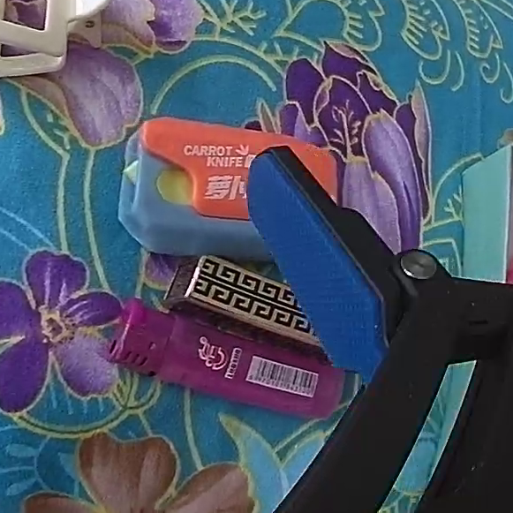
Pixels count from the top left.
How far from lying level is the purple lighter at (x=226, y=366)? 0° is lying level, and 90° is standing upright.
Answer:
1°
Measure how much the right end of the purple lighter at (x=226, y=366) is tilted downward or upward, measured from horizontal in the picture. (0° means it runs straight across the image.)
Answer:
16° downward
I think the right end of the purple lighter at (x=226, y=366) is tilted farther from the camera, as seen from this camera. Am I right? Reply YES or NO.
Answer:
YES
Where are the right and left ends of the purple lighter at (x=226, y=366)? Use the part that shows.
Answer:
(x=342, y=394) and (x=113, y=328)
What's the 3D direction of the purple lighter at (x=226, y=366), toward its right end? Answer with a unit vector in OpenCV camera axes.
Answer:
x=0.84, y=0.34, z=0.41
